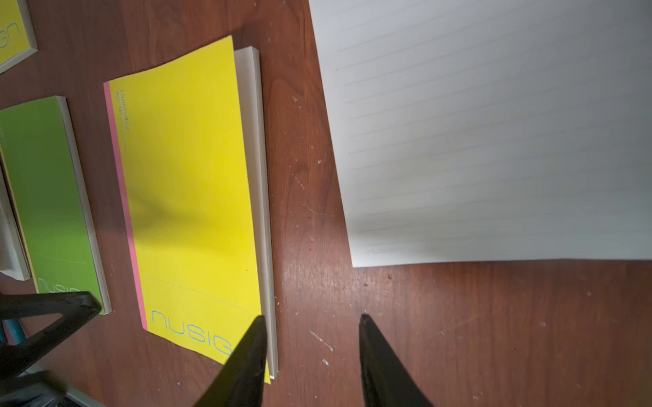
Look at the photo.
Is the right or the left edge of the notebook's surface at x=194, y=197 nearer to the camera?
right
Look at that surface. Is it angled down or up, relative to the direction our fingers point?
up
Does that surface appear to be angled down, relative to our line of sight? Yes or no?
yes
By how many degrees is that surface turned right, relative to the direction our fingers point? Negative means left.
-22
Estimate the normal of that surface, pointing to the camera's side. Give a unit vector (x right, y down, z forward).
x=-0.34, y=0.19, z=-0.92
